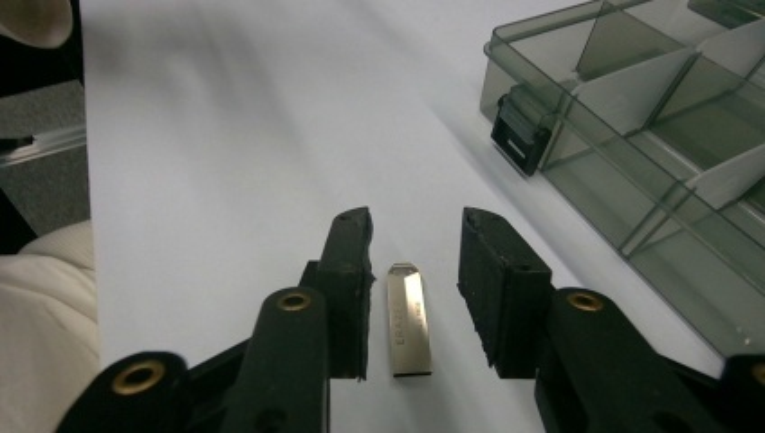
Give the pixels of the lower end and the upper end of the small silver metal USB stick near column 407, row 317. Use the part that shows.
column 412, row 375 and column 402, row 263

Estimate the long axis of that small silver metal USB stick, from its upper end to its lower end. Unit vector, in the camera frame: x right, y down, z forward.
(0.04, 0.79, -0.61)

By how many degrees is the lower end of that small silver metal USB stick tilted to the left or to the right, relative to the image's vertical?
5 degrees to the right.

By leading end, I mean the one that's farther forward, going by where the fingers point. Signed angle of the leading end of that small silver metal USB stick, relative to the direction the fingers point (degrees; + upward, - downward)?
34

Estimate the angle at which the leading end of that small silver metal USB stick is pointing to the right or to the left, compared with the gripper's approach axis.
3 degrees to the left.

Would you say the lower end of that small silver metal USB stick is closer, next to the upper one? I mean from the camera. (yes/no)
Yes.

